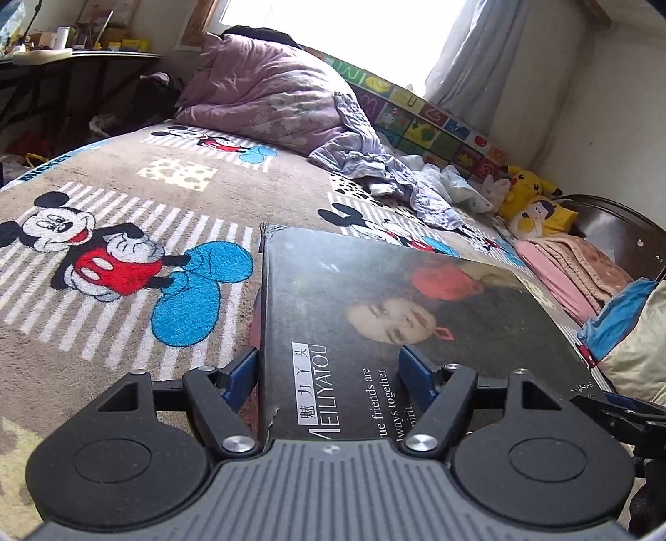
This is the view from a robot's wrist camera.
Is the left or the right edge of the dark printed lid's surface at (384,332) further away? the right edge
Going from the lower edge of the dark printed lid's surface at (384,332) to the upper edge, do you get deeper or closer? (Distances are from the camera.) deeper
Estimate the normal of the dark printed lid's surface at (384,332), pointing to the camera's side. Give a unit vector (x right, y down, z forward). x=0.28, y=-0.79, z=-0.54
